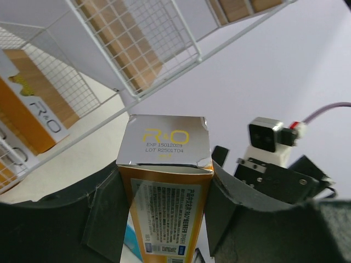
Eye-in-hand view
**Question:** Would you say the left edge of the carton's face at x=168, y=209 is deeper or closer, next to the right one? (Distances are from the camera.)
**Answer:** deeper

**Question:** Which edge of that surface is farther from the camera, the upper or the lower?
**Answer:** the lower edge

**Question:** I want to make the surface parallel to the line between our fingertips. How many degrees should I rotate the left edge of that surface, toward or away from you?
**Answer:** turn it toward me by 4°

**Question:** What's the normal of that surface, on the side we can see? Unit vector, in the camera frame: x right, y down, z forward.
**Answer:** (-0.08, 0.61, -0.79)

